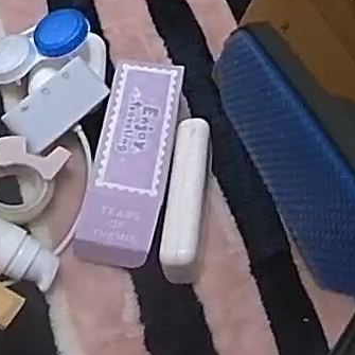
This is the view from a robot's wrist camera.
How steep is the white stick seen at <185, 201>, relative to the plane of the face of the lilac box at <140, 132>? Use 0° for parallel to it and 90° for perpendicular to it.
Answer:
2°
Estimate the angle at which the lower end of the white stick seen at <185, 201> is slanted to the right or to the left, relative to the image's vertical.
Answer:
Left by 7°
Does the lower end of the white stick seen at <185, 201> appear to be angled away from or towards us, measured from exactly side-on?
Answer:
Towards
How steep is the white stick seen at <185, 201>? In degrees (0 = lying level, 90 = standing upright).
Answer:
1°
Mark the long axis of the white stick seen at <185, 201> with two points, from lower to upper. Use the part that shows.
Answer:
<174, 283> and <194, 119>
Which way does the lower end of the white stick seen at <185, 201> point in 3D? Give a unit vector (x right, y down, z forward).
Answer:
x=-0.07, y=0.87, z=-0.49
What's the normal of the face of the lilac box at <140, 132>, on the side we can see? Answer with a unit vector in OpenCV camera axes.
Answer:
x=0.19, y=-0.44, z=-0.88
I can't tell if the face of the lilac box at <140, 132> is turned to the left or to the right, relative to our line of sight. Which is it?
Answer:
Right
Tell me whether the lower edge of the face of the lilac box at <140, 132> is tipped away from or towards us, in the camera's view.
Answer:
Towards
